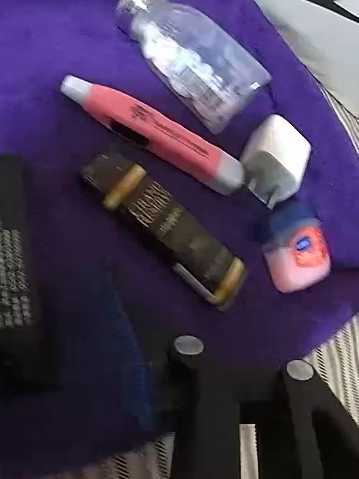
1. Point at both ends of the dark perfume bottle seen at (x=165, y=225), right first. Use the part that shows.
(x=237, y=294) and (x=91, y=156)
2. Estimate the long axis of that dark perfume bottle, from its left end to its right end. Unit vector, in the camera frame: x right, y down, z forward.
(0.72, 0.67, 0.17)
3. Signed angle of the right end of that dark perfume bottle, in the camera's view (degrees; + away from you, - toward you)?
7
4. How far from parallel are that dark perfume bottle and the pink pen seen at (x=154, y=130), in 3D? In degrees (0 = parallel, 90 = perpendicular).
14 degrees
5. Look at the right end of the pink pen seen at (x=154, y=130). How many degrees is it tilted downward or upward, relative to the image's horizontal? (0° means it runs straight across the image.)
down by 30 degrees
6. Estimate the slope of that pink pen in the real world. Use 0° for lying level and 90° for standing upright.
0 degrees
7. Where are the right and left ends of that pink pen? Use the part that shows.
(x=242, y=184) and (x=63, y=80)
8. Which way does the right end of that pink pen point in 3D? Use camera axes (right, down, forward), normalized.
(0.83, 0.48, 0.29)
